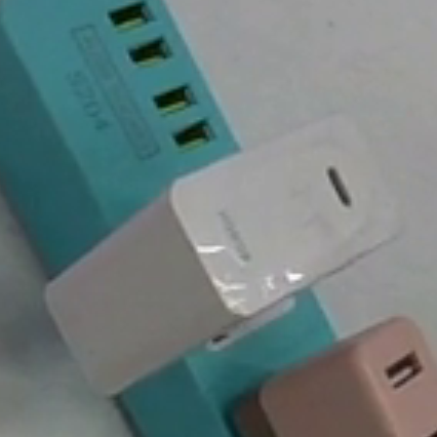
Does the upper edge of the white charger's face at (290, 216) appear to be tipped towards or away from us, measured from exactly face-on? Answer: Away from us
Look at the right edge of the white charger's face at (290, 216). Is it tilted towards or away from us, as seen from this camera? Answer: Away from us
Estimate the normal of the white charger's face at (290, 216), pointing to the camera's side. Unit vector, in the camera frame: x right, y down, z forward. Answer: x=0.55, y=-0.38, z=-0.74
